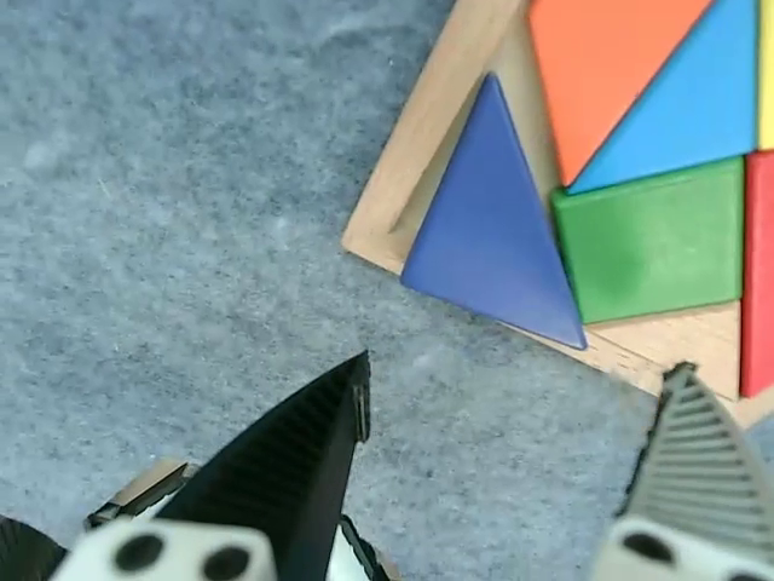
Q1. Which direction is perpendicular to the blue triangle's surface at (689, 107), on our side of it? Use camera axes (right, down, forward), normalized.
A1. x=-0.12, y=0.56, z=-0.82

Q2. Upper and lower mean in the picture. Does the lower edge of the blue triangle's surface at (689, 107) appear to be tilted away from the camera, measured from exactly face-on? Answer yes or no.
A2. Yes

